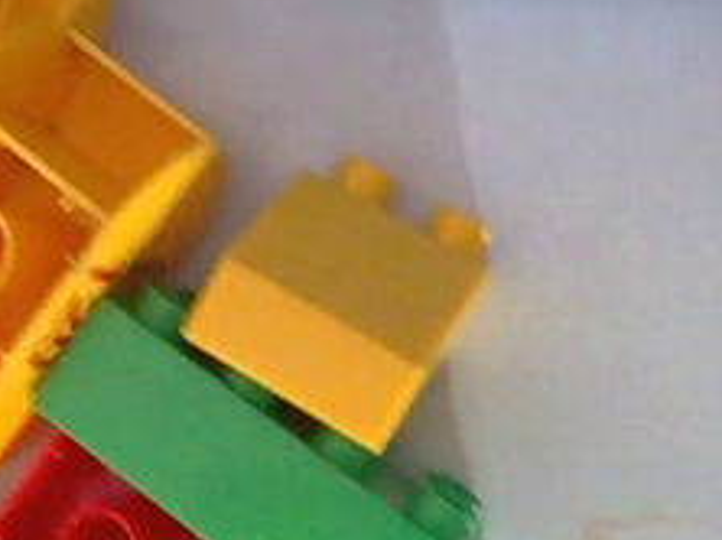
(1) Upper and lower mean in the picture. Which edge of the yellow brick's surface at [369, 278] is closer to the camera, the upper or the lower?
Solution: Lower
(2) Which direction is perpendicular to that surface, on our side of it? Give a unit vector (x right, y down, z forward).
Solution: (0.22, -0.65, -0.73)
